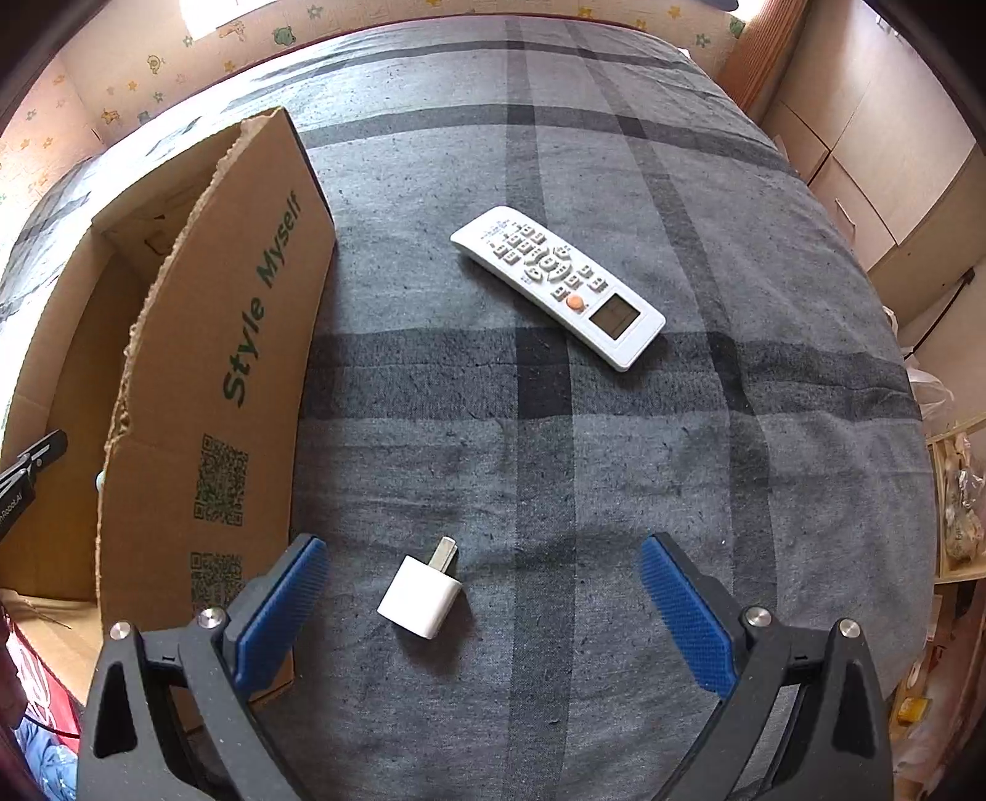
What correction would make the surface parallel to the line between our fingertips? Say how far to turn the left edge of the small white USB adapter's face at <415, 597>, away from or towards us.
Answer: Turn it towards us by 3 degrees.
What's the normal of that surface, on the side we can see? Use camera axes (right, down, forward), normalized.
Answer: (-0.03, -0.56, -0.83)
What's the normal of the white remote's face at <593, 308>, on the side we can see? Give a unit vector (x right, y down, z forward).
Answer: (0.01, -0.33, -0.94)
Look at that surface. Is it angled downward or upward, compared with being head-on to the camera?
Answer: Up.
